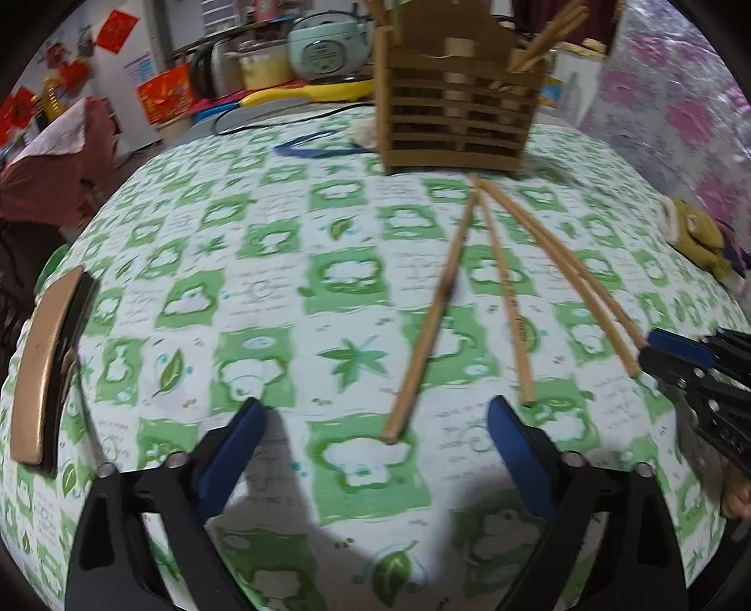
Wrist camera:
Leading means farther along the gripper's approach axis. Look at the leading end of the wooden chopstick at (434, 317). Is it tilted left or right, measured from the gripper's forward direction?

right

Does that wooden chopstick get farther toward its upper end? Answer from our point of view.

yes

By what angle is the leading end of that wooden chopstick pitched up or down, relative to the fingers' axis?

up by 39 degrees

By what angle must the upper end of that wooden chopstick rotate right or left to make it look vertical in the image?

turn it left by 19 degrees

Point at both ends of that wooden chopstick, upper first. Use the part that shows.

(474, 190) and (386, 443)

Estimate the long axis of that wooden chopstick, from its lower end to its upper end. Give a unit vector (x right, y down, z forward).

x=0.38, y=-0.73, z=0.57

